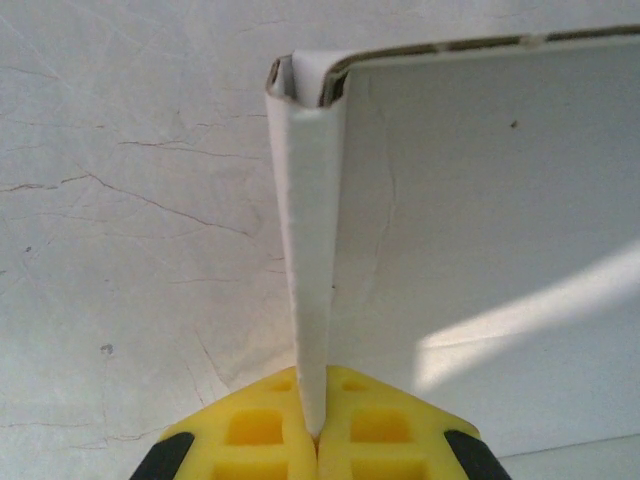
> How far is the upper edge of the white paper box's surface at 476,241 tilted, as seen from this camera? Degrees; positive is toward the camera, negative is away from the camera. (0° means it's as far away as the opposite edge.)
0
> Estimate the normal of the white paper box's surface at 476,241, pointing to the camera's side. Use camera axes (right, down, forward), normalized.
(0.05, 0.00, -1.00)
